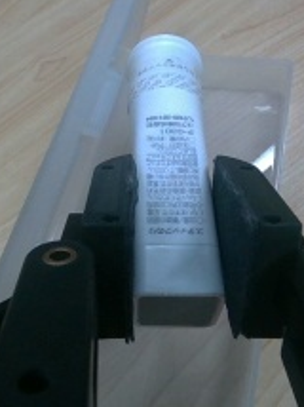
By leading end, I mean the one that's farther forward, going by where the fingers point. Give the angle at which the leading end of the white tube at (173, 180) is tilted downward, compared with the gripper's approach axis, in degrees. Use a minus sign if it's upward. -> -45
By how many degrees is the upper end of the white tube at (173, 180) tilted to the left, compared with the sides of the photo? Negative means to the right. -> 4
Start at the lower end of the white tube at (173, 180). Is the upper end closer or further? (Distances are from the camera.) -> further
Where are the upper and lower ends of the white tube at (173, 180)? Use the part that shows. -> (161, 34) and (184, 327)
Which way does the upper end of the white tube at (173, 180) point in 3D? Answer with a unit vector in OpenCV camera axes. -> [-0.05, -0.92, 0.40]
